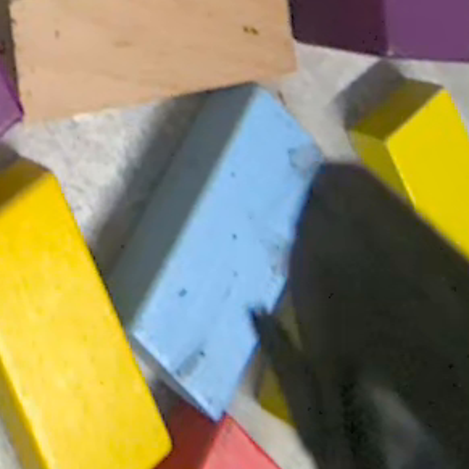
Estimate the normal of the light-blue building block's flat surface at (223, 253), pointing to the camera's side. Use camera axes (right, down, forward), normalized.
(0.63, 0.21, -0.75)
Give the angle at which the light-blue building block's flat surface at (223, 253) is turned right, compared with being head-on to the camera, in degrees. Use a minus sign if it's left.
40
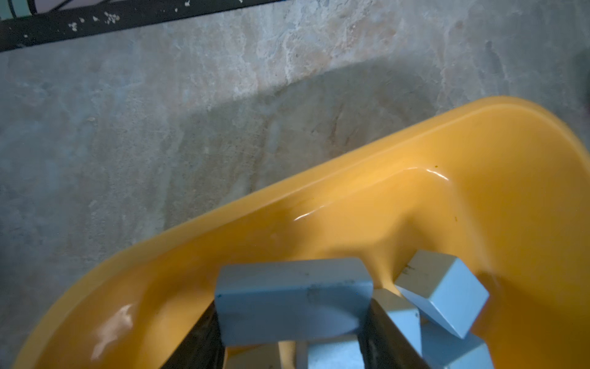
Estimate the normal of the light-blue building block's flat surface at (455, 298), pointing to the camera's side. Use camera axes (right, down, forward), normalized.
(0.21, -0.15, -0.97)
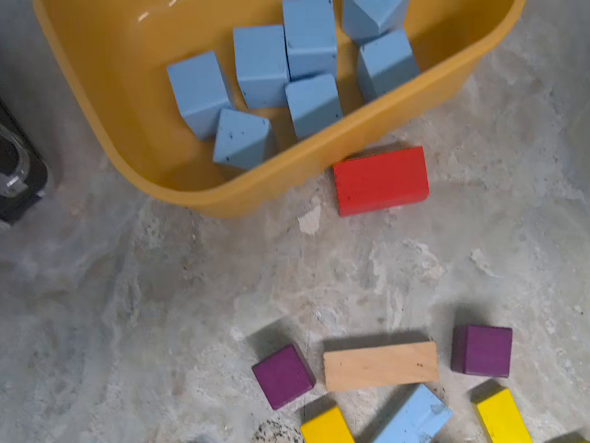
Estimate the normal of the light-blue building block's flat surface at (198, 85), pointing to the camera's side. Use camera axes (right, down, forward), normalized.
(-0.13, -0.29, -0.95)
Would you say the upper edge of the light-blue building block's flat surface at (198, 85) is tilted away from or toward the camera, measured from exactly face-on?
away from the camera
